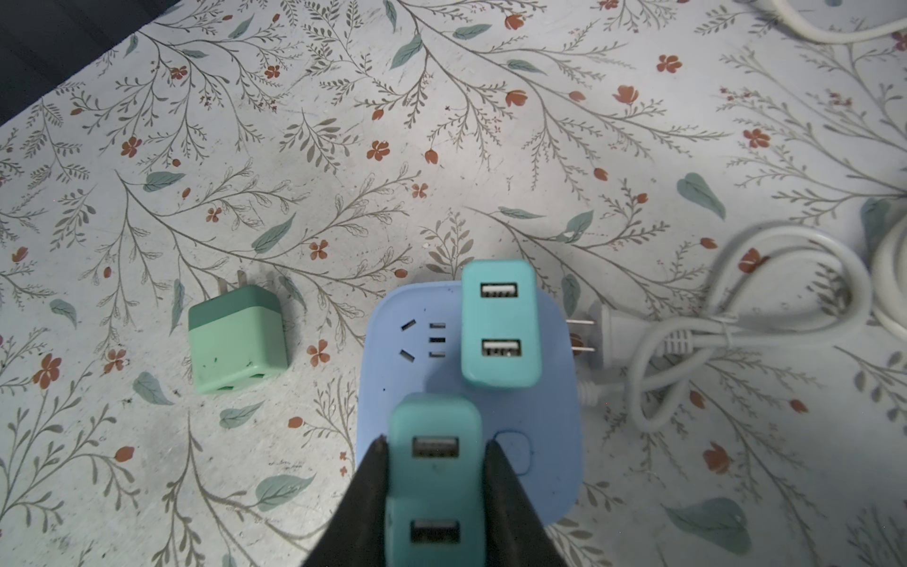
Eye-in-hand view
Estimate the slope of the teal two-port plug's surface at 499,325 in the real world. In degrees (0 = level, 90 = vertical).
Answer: 2 deg
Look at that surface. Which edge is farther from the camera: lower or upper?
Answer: upper
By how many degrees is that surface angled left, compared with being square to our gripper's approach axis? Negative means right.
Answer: 10
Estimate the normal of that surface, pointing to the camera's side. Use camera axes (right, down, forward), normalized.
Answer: (-0.07, -0.29, -0.95)
